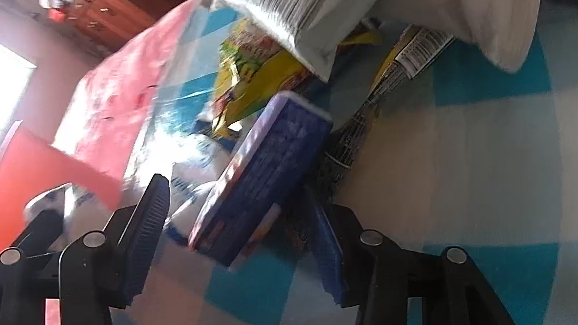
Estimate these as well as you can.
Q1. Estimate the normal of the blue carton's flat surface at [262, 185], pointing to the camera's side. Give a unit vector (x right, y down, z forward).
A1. (0.20, 0.10, -0.97)

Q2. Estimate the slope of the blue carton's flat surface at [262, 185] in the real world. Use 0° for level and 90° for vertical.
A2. 54 degrees.

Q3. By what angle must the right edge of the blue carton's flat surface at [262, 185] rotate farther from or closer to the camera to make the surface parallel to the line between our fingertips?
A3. Turn it 1 degree closer to the camera.

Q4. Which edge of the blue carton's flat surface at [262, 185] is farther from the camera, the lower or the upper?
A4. Lower.

